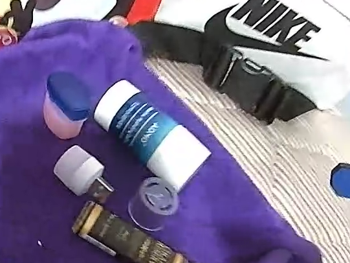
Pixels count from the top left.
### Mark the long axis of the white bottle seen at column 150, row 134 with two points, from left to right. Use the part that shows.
column 104, row 94 and column 193, row 175

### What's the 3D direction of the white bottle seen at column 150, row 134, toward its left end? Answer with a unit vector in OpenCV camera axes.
x=-0.75, y=-0.65, z=0.16

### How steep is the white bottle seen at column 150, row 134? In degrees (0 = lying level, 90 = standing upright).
2 deg

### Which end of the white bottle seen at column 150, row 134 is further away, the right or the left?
the left end

